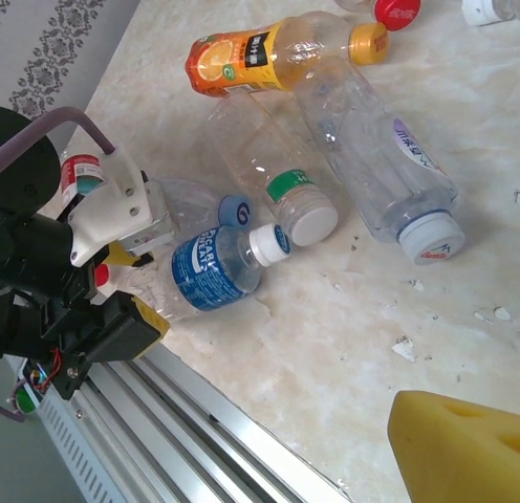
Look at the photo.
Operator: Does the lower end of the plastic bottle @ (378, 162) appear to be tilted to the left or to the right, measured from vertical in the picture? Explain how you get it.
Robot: Ends: lower (443, 260); upper (314, 66)
Result: To the right.
